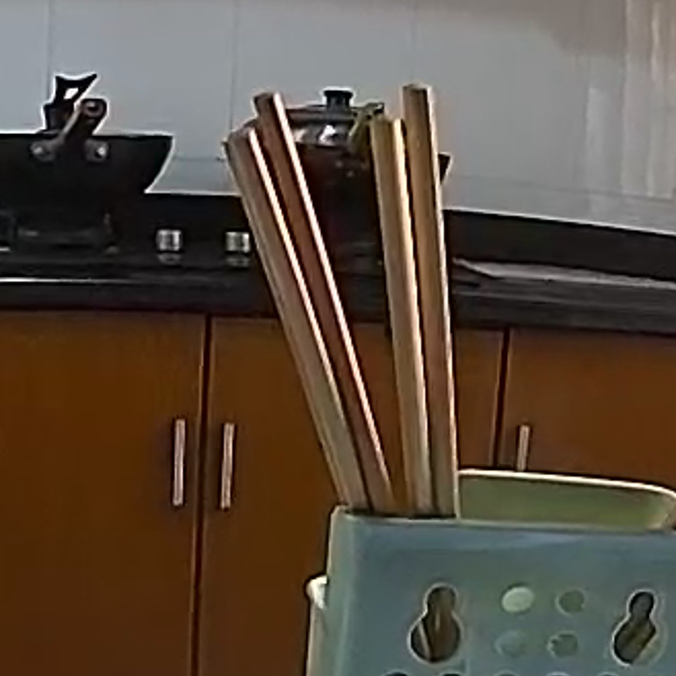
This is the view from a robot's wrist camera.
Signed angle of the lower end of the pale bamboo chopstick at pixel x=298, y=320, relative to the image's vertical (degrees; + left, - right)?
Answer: -18
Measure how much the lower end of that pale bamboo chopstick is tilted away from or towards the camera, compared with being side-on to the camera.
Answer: 24 degrees away
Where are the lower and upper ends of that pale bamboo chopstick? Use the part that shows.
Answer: x=356, y=511 and x=235, y=131
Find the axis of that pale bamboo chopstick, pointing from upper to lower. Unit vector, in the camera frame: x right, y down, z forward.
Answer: x=0.25, y=0.87, z=0.42
